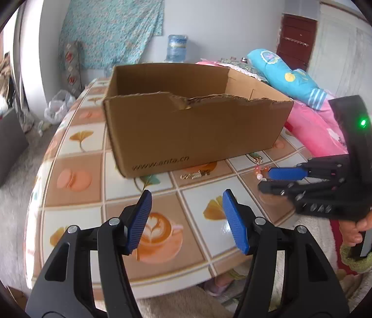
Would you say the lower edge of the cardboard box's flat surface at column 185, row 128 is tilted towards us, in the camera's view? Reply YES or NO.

NO

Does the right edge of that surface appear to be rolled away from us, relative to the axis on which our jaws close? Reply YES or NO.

YES

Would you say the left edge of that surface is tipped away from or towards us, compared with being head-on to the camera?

Towards us.

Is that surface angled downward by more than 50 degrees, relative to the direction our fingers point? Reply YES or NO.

NO

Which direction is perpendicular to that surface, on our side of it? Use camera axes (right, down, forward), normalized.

x=0.36, y=0.70, z=-0.62

